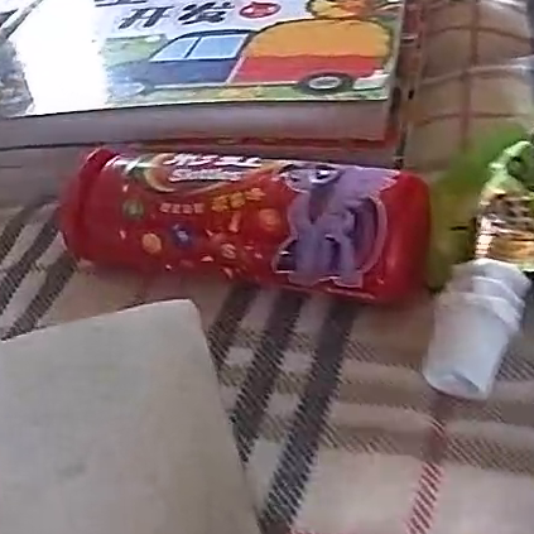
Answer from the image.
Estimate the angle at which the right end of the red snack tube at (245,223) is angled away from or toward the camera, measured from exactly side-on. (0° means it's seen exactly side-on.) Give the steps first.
Ends: right (429,250); left (60,205)
Axis, left to right (right, down, forward): (0.92, 0.13, -0.38)
Result: 26 degrees toward
